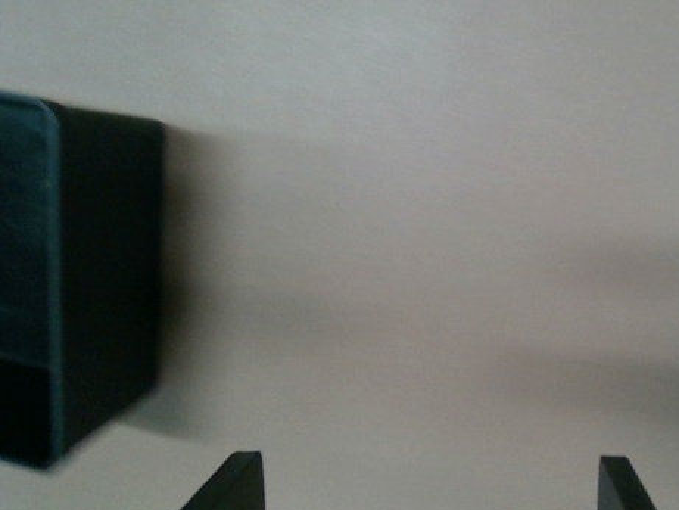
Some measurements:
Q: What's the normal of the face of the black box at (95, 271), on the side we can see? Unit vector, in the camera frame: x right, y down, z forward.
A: (0.95, 0.15, -0.26)
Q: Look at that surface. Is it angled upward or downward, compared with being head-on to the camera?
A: Downward
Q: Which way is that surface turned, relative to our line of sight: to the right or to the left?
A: To the right
